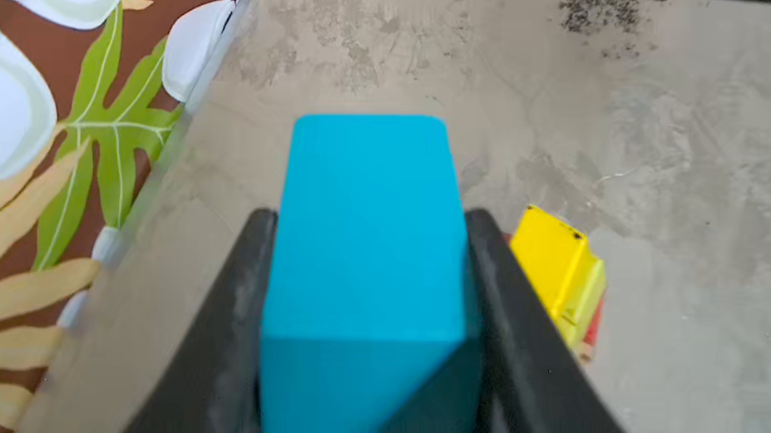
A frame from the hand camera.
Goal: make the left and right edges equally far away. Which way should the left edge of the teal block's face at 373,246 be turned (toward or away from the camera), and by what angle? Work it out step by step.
Normal (right, down, forward): x=0.04, y=-0.67, z=-0.74
Result: turn it away from the camera by 2 deg
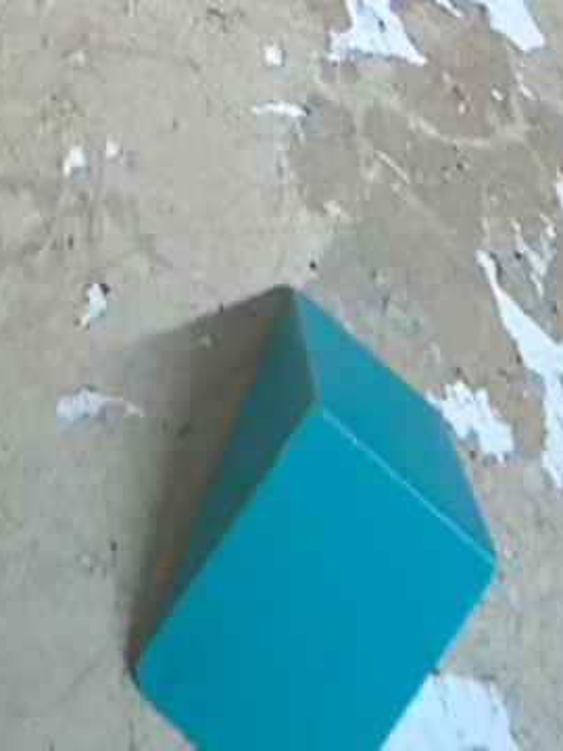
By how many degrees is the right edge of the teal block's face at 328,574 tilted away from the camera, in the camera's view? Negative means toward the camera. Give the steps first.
Normal (right, down, forward): x=0.09, y=0.38, z=-0.92
Result: 7
